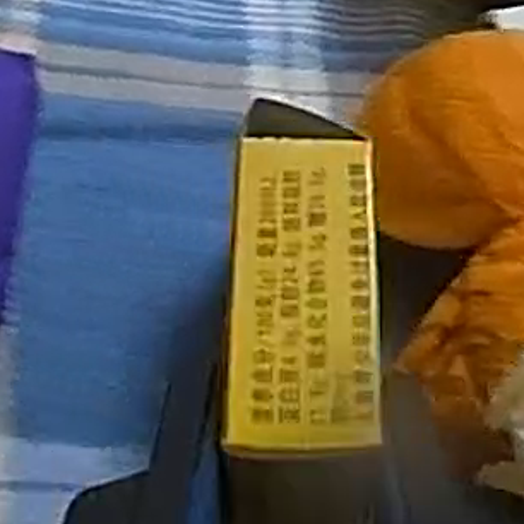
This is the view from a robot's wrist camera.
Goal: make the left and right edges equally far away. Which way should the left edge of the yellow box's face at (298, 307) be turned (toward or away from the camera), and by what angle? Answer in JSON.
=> {"turn": "away", "degrees": 6}
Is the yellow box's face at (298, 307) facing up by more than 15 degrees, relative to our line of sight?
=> Yes.
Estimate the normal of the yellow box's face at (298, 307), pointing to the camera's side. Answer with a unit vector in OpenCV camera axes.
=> [0.06, -0.57, -0.82]
